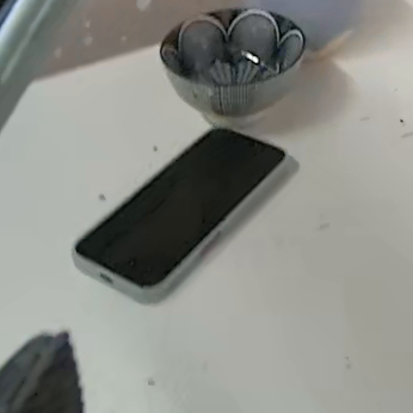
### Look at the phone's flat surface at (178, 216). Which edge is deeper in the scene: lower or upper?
The upper edge.

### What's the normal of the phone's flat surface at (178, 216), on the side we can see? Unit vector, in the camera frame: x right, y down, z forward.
(-0.07, -0.77, -0.64)

